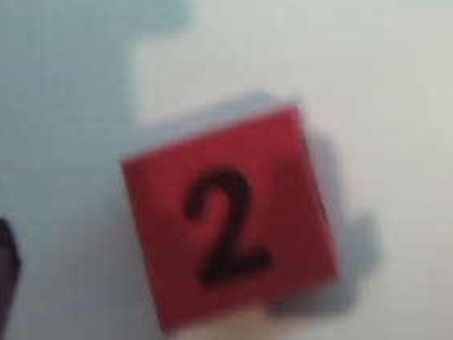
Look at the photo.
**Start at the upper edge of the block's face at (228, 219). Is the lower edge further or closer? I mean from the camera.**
further

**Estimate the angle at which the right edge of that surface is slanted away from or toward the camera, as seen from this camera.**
toward by 7°

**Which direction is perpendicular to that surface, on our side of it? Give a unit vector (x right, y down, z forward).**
x=-0.12, y=0.11, z=-0.99

